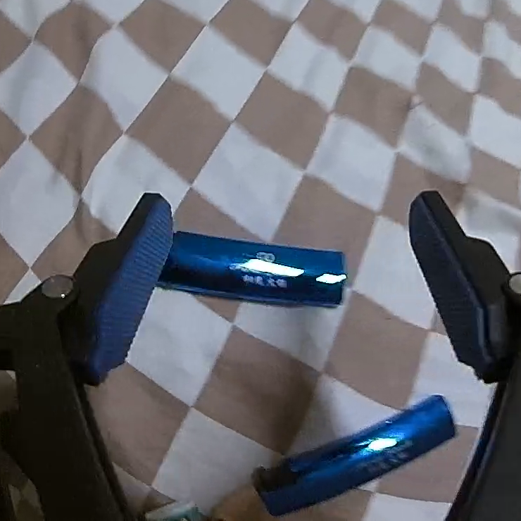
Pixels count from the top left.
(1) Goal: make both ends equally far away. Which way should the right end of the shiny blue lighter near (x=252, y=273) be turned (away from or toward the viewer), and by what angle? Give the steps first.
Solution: Ends: right (x=346, y=281); left (x=159, y=259)
Axis, left to right (right, down, forward): x=0.99, y=0.12, z=0.06
Result: turn it toward the viewer by 3°
